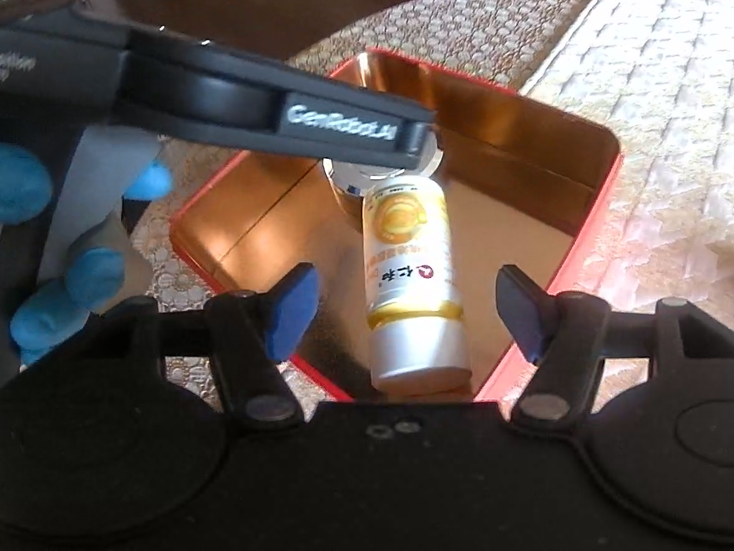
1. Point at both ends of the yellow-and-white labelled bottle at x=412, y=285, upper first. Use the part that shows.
x=404, y=173 and x=420, y=396
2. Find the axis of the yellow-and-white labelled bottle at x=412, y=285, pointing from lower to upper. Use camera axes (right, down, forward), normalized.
[-0.01, -0.88, 0.48]
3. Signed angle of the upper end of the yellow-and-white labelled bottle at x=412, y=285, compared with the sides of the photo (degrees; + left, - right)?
4
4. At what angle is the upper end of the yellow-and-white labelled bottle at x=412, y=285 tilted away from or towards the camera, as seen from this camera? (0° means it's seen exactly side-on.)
29 degrees away from the camera
